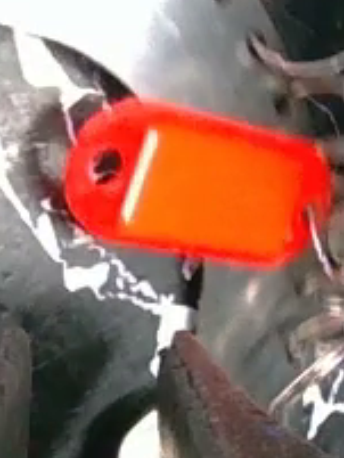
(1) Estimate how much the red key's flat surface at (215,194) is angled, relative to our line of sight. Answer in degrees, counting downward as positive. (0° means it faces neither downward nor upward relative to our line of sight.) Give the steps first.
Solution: Normal (right, down, forward): x=0.54, y=0.30, z=-0.79
Result: 20
